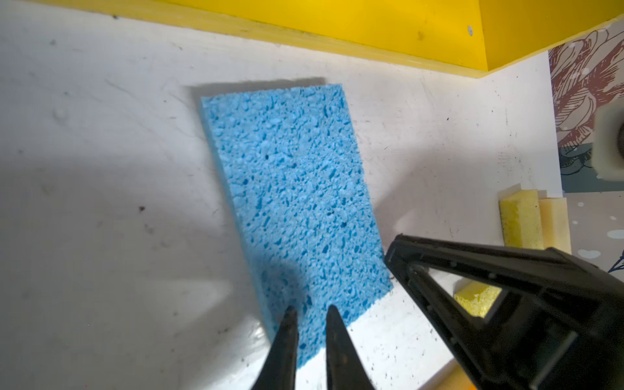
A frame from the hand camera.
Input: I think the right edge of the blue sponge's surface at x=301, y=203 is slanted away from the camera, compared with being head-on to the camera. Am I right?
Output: Yes.
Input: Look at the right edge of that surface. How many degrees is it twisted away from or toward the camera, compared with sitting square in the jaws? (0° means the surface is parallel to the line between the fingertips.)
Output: Away from the camera by 29°.
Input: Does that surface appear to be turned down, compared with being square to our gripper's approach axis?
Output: No.
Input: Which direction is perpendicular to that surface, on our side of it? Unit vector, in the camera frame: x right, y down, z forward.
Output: x=0.50, y=-0.03, z=-0.87
